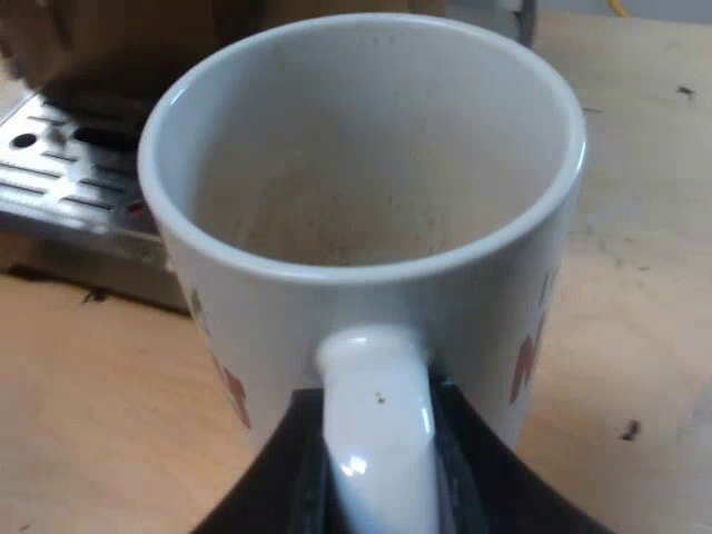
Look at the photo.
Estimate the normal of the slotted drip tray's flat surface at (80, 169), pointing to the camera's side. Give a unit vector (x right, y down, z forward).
x=-0.10, y=-0.67, z=-0.74
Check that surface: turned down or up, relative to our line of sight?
Up
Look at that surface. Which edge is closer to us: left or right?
Right
